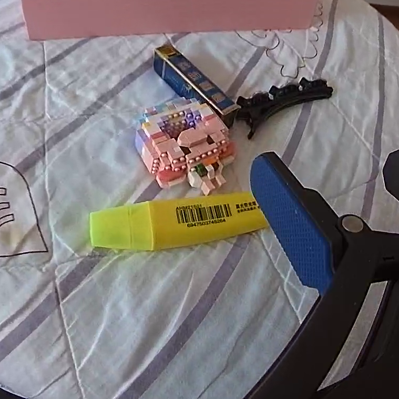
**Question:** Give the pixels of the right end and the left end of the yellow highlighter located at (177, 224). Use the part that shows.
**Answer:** (265, 210) and (88, 229)

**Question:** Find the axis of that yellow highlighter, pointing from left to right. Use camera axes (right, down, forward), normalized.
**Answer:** x=0.95, y=-0.10, z=0.30

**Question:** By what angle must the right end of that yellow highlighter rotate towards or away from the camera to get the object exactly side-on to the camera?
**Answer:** turn it 14 deg towards the camera

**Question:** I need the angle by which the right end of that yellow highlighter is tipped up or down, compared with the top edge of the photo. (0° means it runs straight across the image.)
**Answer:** 6 deg up

